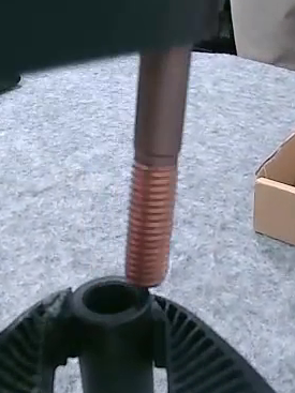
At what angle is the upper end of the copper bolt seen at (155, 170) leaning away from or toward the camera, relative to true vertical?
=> 18° away
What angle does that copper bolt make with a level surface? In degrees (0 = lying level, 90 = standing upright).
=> 68°
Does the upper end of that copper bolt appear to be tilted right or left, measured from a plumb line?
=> right
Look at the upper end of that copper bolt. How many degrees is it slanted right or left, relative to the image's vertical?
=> 5° right
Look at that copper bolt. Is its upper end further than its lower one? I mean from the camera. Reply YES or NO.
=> NO
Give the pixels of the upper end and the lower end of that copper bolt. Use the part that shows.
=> (166, 45) and (145, 287)
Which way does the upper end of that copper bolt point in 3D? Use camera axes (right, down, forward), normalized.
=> (0.08, -0.94, -0.33)
